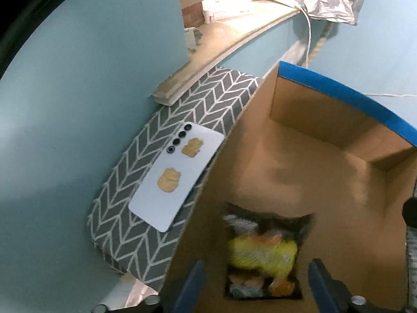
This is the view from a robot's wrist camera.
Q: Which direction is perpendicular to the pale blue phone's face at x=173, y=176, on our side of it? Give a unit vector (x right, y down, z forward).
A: x=-0.17, y=-0.50, z=-0.85
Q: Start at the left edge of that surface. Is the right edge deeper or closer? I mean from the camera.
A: closer
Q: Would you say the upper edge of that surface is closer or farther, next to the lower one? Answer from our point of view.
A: farther
